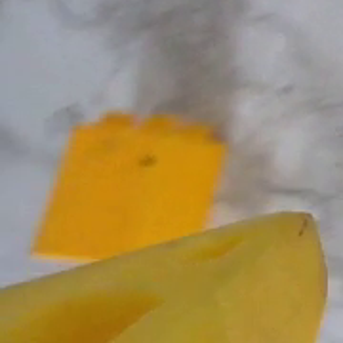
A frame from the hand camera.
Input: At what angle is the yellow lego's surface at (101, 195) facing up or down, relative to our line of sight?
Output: 10 degrees up
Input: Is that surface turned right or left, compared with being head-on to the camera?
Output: left
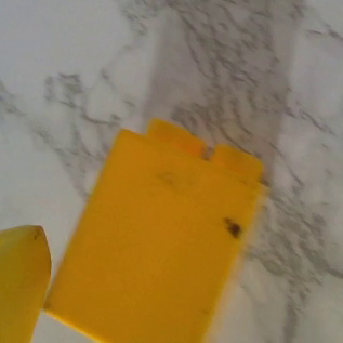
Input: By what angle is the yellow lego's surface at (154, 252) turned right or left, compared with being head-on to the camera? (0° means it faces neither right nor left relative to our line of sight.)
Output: 18 degrees left
